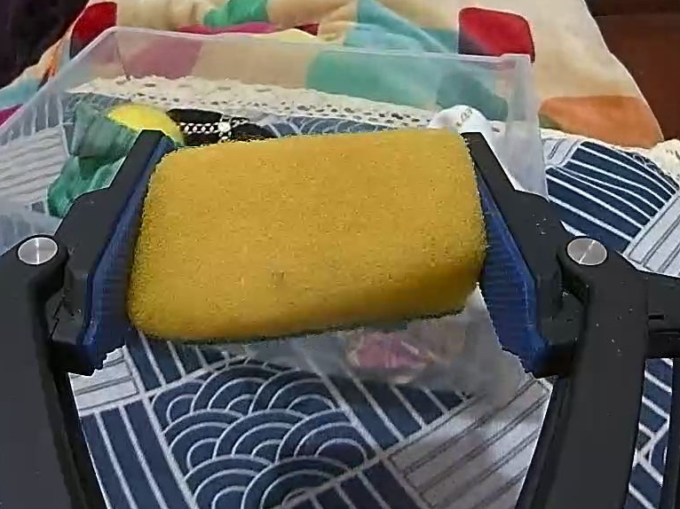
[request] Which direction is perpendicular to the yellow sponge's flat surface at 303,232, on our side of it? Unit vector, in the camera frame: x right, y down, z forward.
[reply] [-0.05, -0.27, -0.96]
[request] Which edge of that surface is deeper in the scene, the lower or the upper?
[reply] Upper.
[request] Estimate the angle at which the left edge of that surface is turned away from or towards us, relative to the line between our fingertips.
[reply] Away by 6 degrees.
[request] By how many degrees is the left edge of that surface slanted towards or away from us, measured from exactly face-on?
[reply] Away by 6 degrees.
